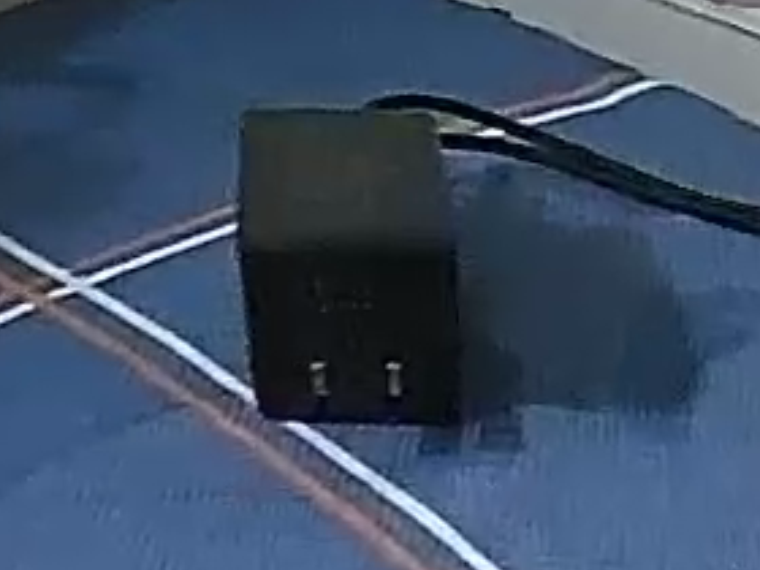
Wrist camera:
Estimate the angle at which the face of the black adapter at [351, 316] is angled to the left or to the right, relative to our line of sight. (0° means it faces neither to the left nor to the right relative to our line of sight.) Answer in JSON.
{"direction": "right", "degrees": 5}
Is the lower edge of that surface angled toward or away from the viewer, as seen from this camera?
Away
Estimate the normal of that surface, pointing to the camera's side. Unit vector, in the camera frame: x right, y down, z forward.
x=0.10, y=0.41, z=-0.91
